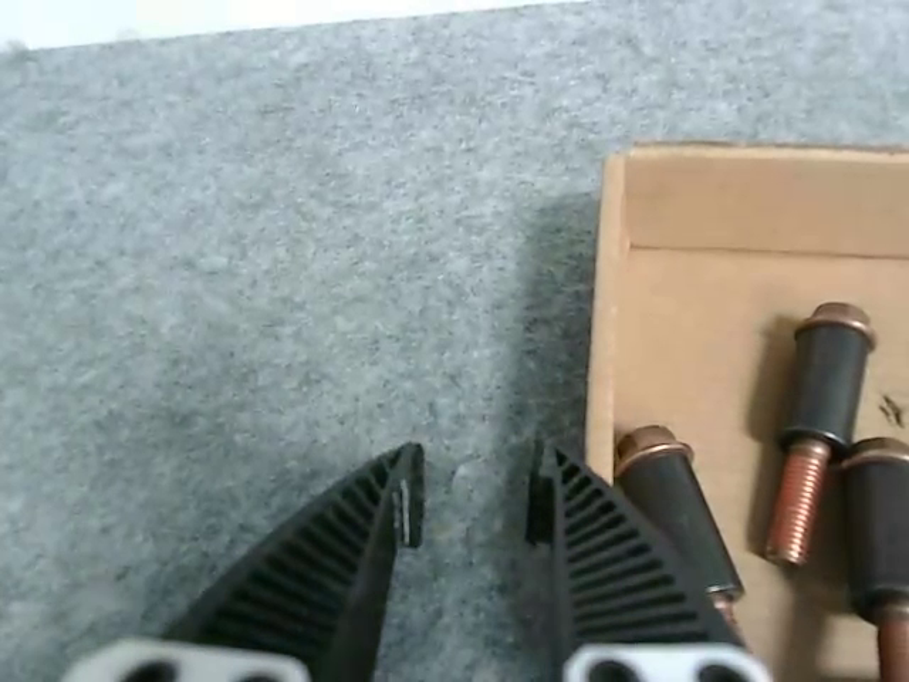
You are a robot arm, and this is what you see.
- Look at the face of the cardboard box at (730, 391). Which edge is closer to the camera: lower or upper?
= lower
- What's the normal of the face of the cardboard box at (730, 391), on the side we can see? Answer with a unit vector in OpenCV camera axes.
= [-0.13, -0.56, -0.82]
